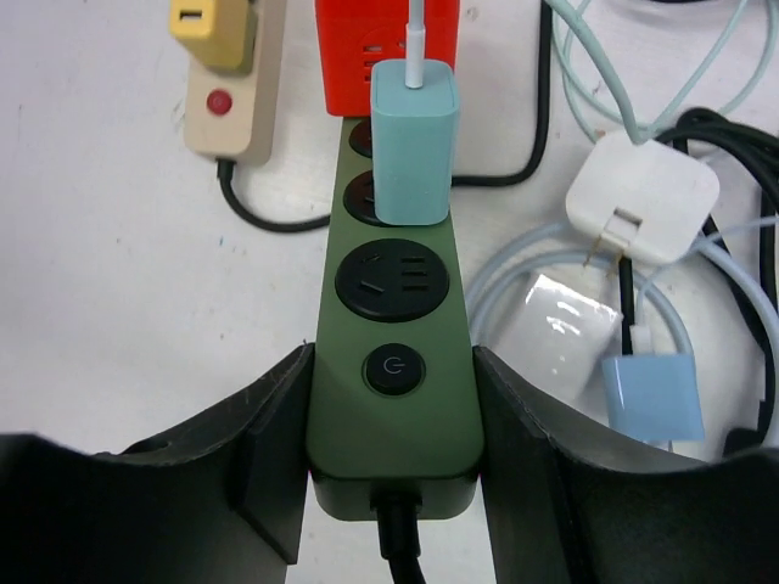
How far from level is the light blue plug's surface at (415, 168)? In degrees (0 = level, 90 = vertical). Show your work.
Normal (right, down, forward): [0.00, 0.63, -0.77]
Up: [-0.16, 0.01, -0.99]
Result: 40 degrees

